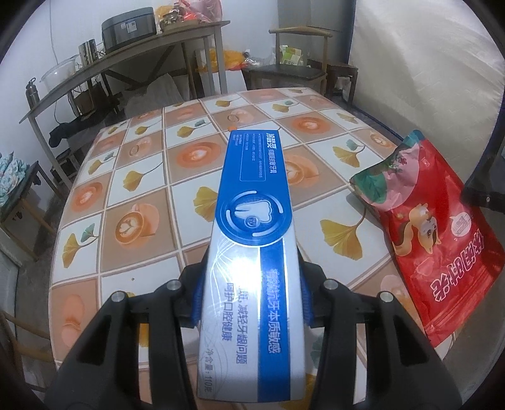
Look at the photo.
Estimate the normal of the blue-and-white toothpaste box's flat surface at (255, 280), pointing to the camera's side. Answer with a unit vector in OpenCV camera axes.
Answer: (-0.06, -0.66, -0.75)
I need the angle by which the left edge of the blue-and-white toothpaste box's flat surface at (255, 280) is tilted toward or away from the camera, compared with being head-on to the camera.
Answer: 3 degrees away from the camera
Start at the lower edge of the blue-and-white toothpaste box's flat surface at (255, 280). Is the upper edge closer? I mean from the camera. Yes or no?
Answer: no
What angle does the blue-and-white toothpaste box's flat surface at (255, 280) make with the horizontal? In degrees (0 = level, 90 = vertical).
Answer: 1 degree
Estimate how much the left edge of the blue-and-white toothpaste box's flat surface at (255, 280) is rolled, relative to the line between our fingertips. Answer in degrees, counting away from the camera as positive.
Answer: 4
